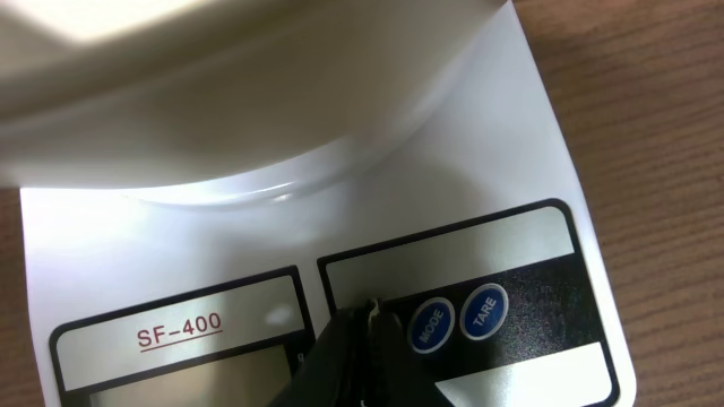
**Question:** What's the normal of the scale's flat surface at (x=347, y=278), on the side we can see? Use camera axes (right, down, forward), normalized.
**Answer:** [-0.03, -0.09, -1.00]

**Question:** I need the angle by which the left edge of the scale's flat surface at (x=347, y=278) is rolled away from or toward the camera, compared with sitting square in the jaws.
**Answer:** away from the camera by 1 deg

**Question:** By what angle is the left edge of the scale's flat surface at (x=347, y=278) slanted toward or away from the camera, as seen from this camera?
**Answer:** away from the camera by 4 deg

